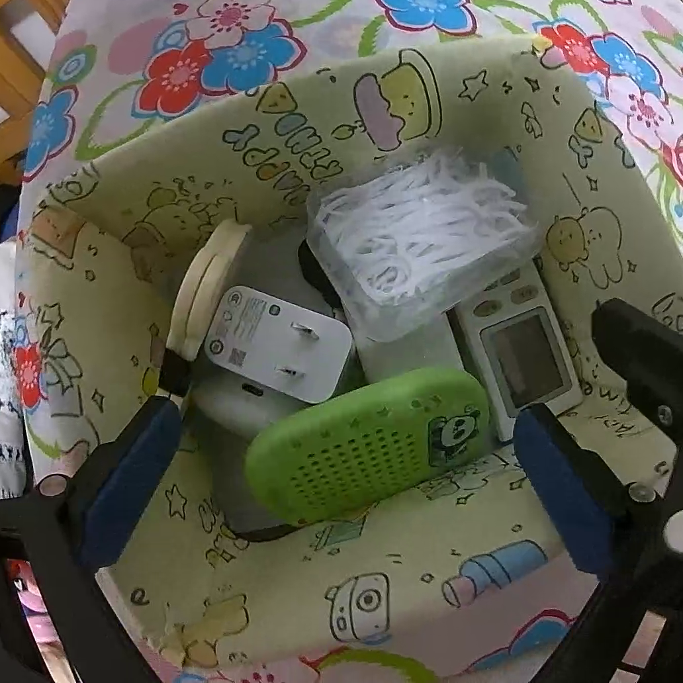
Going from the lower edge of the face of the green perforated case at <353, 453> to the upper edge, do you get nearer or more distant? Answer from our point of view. Nearer.
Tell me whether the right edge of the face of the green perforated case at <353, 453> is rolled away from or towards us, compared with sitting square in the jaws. Away from us.
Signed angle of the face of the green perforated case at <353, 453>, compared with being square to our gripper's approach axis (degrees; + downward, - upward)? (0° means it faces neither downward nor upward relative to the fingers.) 11
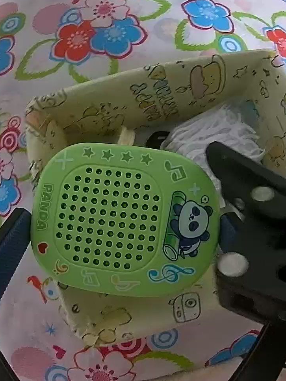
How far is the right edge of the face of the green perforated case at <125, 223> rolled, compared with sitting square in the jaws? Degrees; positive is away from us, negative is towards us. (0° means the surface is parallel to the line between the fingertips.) -2
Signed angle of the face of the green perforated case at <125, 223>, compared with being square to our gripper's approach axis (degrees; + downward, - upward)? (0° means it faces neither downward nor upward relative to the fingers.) -35
